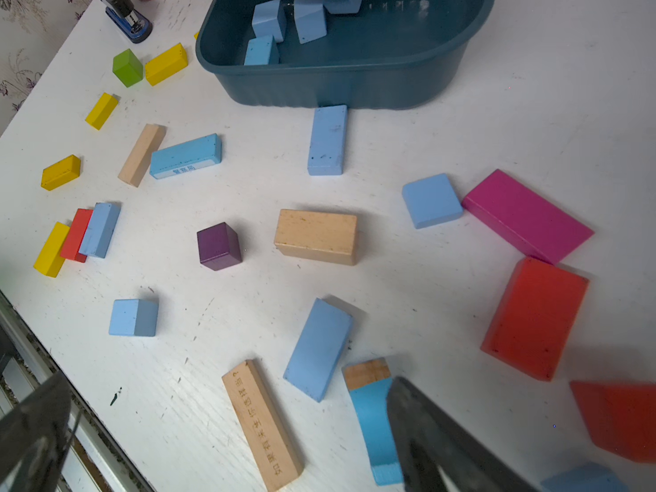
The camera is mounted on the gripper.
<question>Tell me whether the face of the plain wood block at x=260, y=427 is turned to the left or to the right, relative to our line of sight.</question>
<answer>to the left</answer>
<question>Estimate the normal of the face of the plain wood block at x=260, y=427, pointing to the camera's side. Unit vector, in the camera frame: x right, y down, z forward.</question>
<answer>(-0.10, -0.30, -0.95)</answer>
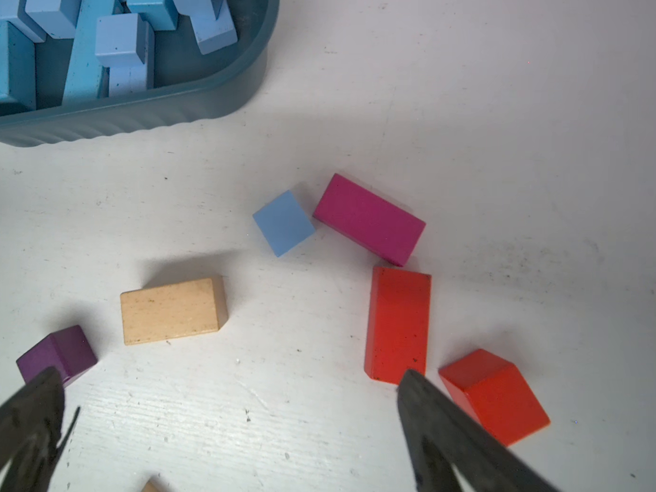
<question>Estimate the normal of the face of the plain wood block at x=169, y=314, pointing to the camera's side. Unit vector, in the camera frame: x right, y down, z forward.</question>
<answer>(0.14, -0.04, -0.99)</answer>
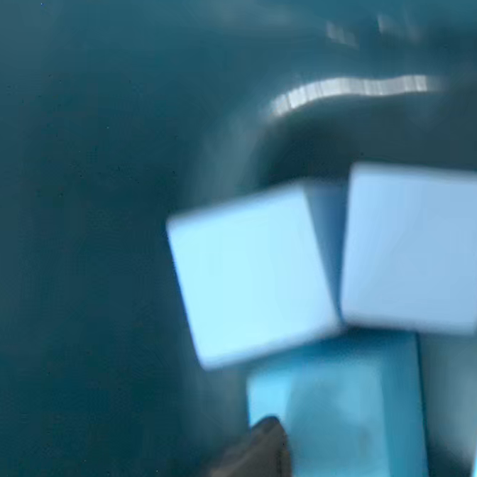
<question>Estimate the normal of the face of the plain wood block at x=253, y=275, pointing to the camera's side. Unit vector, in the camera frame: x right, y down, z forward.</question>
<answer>(-0.54, 0.09, -0.84)</answer>
